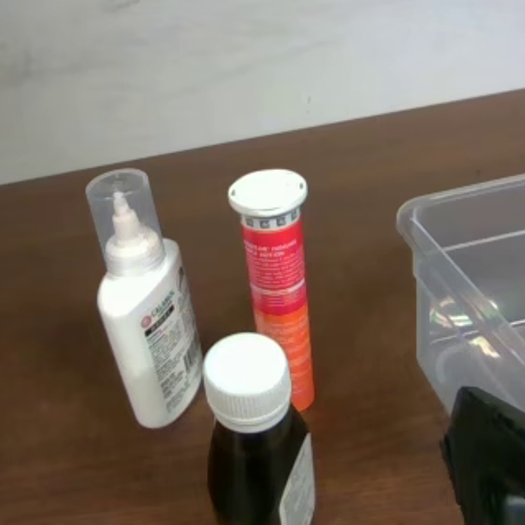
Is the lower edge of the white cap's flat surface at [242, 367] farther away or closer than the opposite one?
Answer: Closer.
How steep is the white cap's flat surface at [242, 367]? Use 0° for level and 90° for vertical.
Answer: 3°.
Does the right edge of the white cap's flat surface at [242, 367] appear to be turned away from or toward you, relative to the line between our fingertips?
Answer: Toward.
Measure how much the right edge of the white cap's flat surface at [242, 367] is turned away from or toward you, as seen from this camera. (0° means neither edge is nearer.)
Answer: Toward by 9°.
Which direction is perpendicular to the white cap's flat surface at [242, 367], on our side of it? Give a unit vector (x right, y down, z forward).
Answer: [-0.11, -0.77, -0.63]
